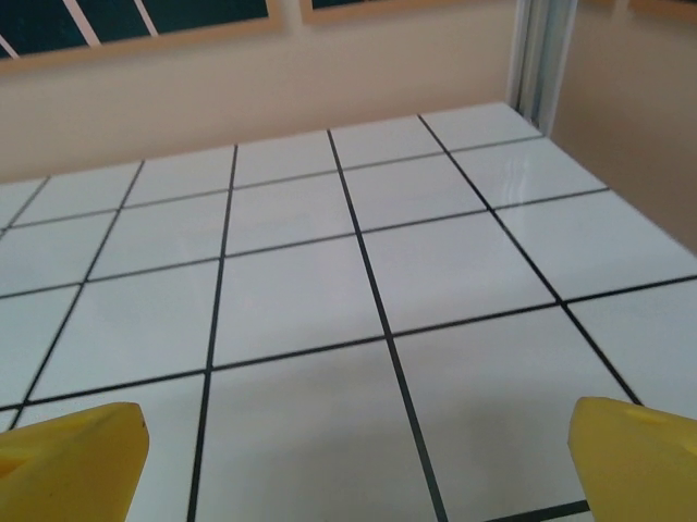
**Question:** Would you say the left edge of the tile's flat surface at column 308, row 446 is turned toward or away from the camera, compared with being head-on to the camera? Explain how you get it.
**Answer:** Normal (right, down, forward): (-0.11, -0.77, -0.63)
Result: away

